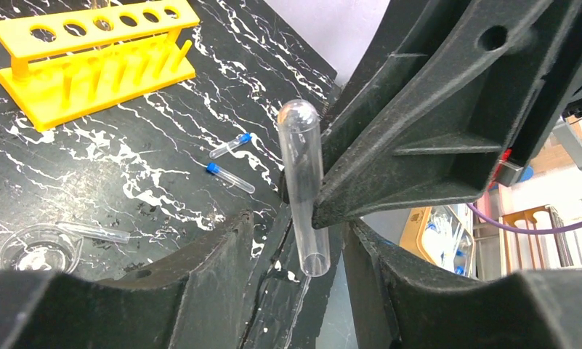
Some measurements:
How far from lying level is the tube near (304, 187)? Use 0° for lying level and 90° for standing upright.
39°
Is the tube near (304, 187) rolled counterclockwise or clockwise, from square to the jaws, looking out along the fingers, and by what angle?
6° CCW
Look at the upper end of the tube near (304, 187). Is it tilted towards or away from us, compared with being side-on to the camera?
towards
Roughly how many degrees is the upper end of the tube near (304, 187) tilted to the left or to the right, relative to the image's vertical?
6° left
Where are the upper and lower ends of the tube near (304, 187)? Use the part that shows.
(295, 99) and (314, 277)
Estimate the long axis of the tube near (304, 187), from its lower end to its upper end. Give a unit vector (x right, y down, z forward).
[-0.11, -0.80, -0.58]
